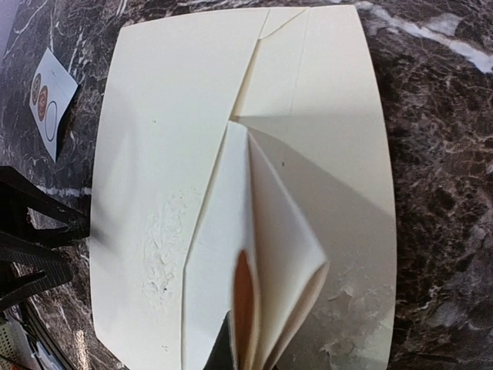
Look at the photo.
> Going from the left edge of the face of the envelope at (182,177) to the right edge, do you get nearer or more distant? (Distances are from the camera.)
nearer
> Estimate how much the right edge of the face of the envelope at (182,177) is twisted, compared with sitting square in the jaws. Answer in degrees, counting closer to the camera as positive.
29
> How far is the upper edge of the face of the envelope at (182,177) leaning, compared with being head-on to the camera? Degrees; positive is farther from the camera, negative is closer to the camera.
-2
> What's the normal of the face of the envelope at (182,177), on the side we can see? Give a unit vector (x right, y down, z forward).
x=-0.47, y=0.04, z=-0.88
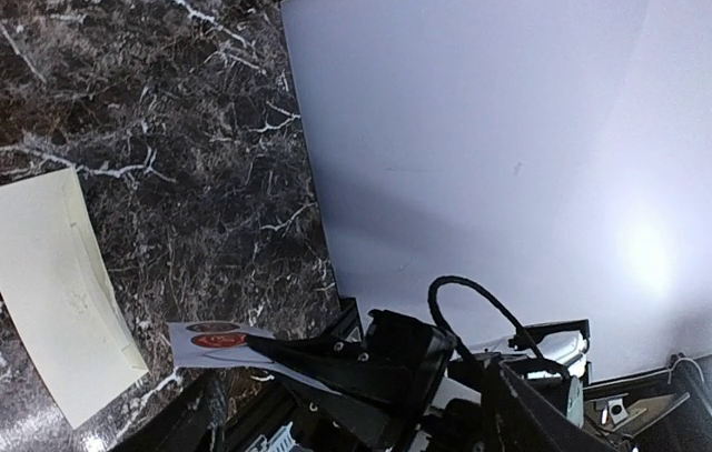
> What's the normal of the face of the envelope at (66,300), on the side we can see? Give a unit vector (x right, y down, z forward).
x=0.91, y=-0.13, z=-0.39
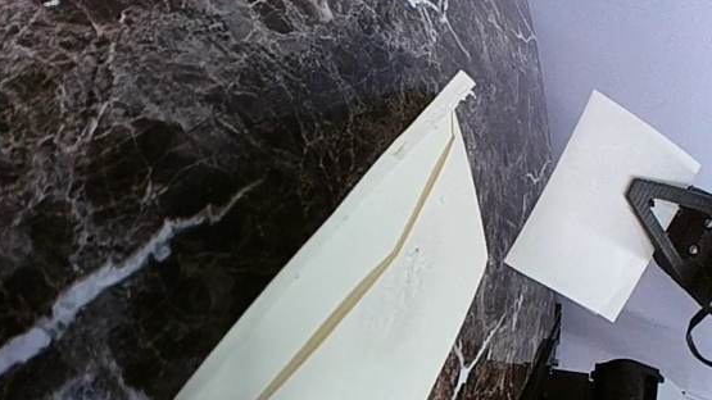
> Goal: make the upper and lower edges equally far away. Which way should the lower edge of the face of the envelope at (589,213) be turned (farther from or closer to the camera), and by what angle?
turn it closer to the camera by 16°
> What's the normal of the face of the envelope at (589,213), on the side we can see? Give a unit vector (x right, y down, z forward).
x=-0.21, y=0.24, z=-0.95
